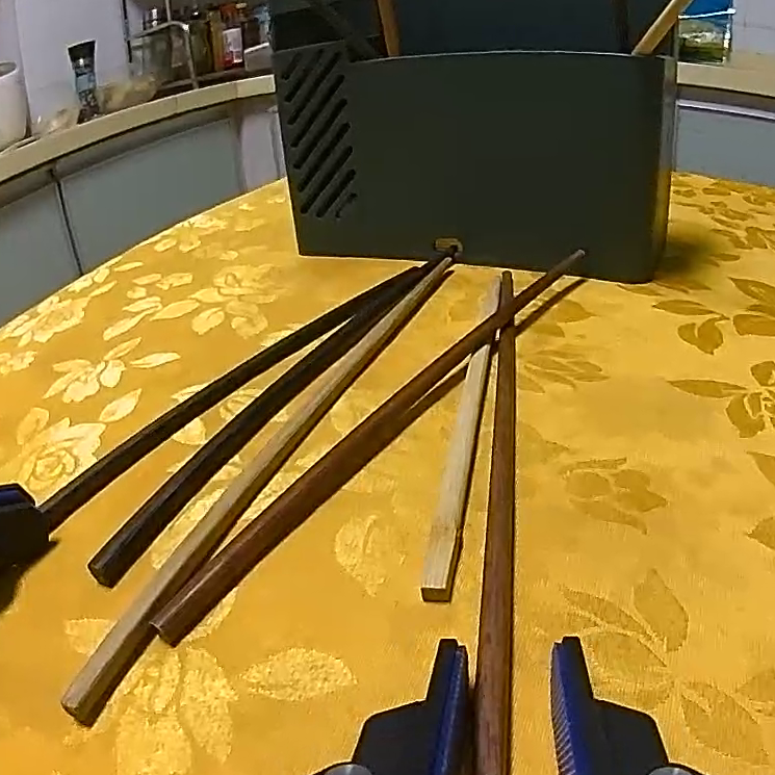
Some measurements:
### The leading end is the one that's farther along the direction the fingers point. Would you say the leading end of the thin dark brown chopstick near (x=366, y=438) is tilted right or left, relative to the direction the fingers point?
right

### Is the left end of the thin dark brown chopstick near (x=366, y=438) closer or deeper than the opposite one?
closer

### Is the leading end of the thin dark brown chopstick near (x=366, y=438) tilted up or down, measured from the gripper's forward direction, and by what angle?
28° up

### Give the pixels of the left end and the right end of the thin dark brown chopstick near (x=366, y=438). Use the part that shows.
(x=164, y=638) and (x=583, y=252)

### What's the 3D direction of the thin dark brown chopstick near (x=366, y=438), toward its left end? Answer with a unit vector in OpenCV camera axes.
(-0.57, 0.48, -0.67)

